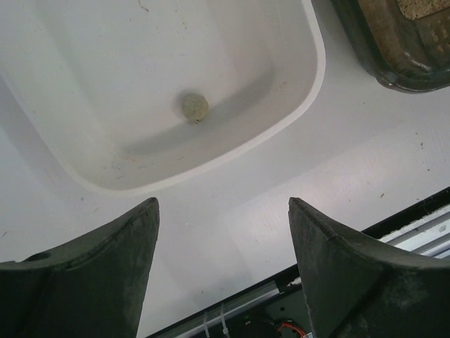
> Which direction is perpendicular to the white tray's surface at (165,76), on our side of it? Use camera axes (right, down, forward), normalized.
(0.03, 0.18, -0.98)
